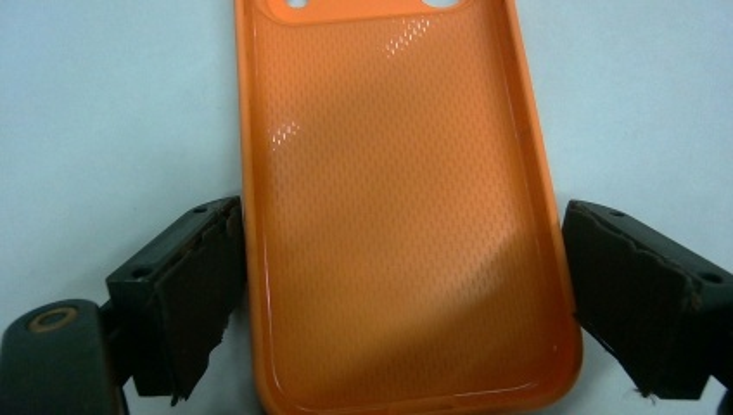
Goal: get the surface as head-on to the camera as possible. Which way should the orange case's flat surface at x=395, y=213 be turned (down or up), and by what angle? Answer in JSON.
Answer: {"turn": "down", "degrees": 10}
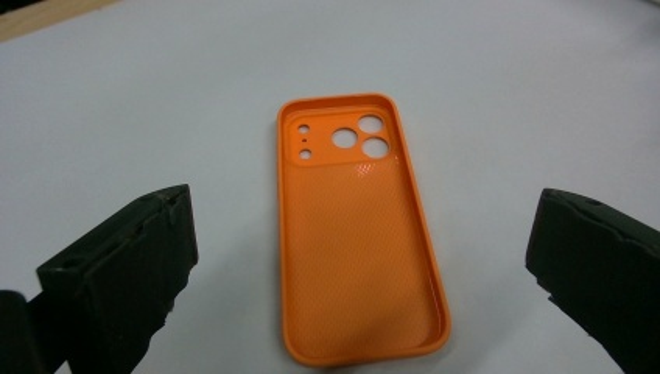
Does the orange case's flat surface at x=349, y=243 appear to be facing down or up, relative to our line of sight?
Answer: up
